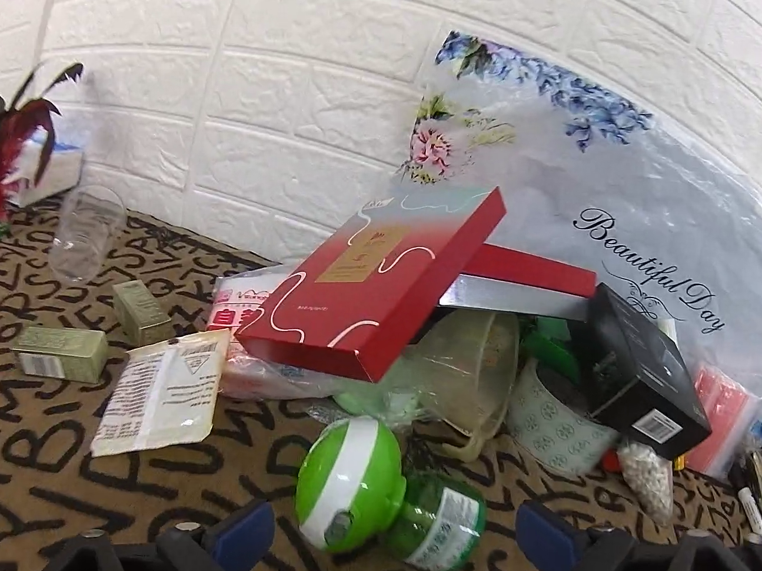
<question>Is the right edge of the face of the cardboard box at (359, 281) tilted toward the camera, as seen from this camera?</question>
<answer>Yes.</answer>
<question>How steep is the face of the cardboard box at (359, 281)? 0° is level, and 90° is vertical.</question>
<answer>42°.</answer>
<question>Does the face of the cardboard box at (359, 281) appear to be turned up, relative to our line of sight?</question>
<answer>Yes.</answer>
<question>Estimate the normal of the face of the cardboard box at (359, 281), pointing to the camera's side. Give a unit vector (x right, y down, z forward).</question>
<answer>x=-0.42, y=-0.76, z=-0.50</answer>
